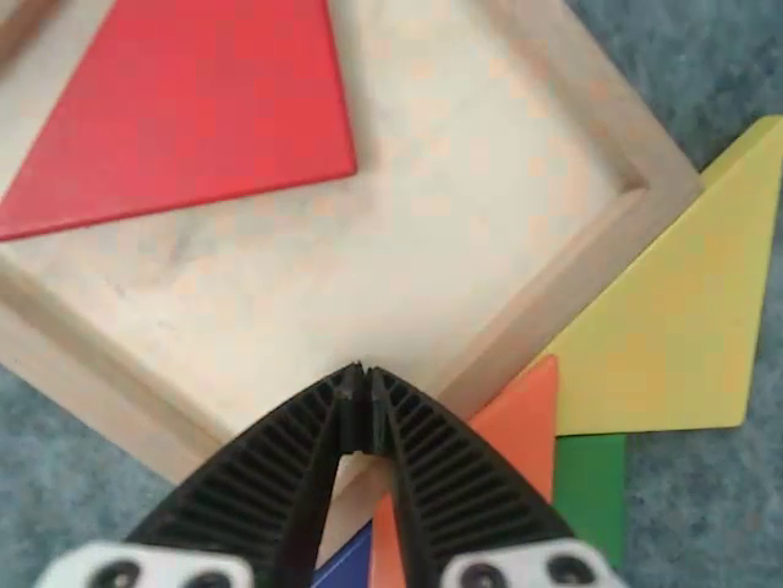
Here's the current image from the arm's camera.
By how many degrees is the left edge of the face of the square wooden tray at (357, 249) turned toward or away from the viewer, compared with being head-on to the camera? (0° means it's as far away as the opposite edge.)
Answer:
3° toward
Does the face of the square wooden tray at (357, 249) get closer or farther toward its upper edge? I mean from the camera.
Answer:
Closer
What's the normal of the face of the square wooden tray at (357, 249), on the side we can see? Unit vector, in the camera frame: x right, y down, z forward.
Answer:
(0.11, 0.23, -0.97)
